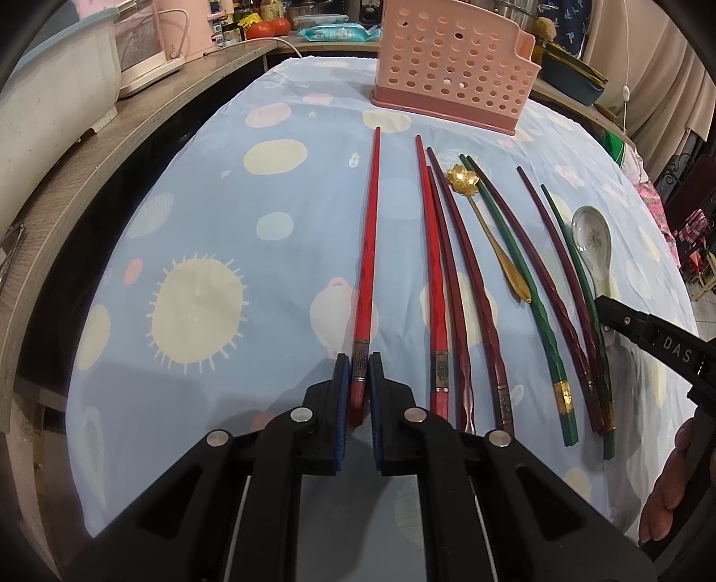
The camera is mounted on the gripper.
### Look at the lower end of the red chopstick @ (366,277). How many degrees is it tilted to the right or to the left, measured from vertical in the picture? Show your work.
Ends: lower (354,428); upper (377,127)
Result: left by 4 deg

